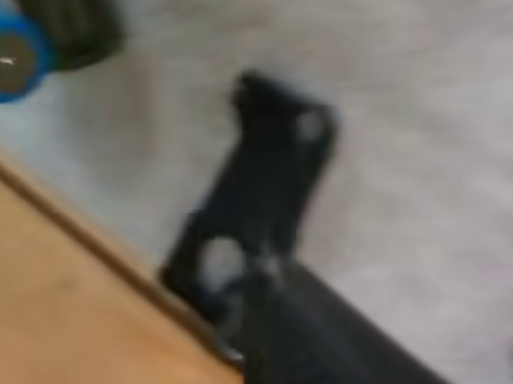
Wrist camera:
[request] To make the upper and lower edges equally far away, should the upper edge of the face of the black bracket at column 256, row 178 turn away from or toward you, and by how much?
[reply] Turn it 6° toward me.
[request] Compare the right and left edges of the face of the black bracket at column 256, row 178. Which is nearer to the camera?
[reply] Right.
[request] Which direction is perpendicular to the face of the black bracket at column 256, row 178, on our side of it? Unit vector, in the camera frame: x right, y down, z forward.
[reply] x=-0.33, y=-0.09, z=-0.94
